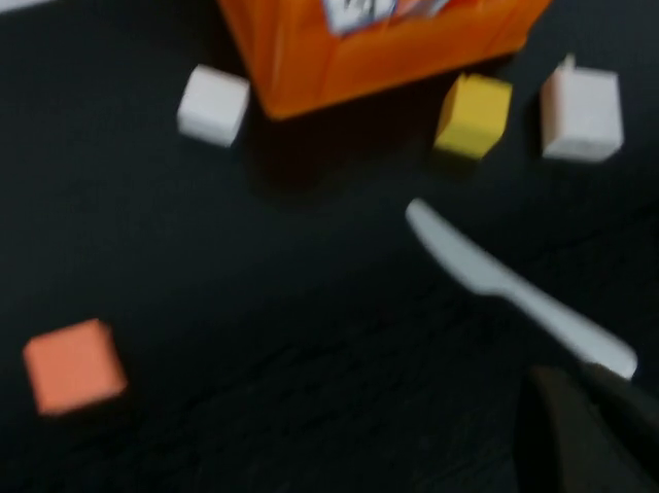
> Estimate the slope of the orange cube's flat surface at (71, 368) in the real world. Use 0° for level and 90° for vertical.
1 degree
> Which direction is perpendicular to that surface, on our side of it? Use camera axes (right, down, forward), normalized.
[0.14, -0.29, -0.95]
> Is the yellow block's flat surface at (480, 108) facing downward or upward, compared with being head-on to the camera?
upward
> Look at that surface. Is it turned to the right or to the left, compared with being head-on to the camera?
to the right
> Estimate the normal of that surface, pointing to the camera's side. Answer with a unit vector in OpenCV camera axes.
[0.13, -0.29, -0.95]
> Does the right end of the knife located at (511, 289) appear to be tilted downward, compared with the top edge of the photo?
yes
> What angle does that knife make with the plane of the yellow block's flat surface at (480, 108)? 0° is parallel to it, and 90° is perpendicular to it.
1 degree
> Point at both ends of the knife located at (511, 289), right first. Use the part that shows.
(635, 372) and (402, 214)
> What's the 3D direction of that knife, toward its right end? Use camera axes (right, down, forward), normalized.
[0.82, 0.57, -0.08]
